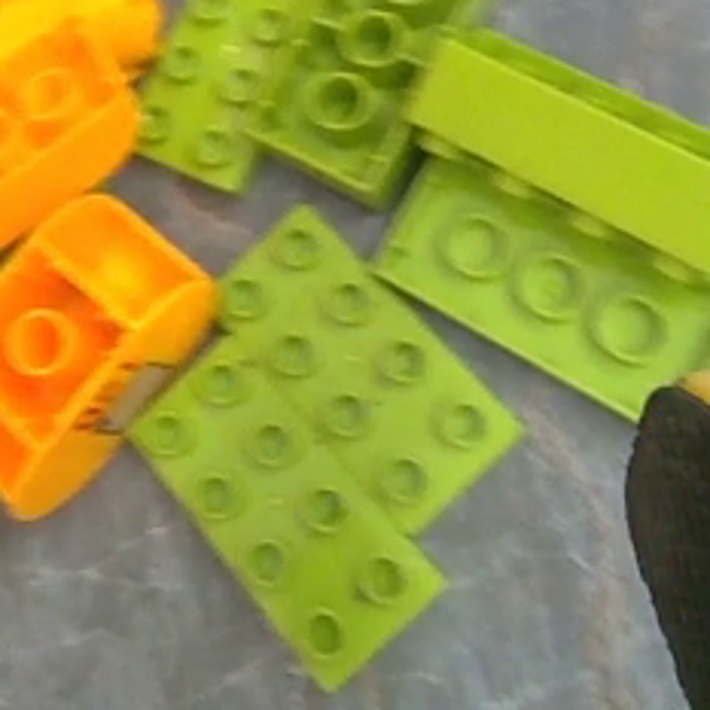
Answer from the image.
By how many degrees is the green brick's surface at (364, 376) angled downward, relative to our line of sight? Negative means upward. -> -5
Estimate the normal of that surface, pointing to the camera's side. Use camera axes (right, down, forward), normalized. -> x=-0.14, y=-0.10, z=-0.99
